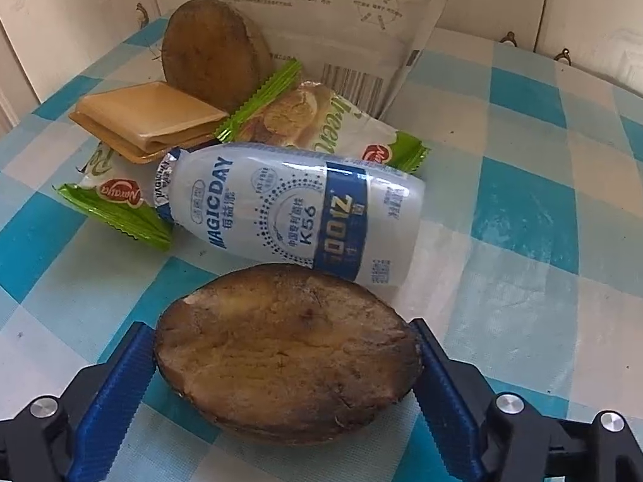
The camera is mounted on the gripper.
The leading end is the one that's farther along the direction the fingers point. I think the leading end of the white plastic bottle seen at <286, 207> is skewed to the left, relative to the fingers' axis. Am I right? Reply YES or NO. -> YES
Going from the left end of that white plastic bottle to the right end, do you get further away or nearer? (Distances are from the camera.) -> Nearer
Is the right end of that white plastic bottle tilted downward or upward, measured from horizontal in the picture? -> Downward
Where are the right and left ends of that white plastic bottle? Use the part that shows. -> <416, 238> and <155, 178>
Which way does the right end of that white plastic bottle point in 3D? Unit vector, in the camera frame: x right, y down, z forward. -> x=0.95, y=0.24, z=-0.22
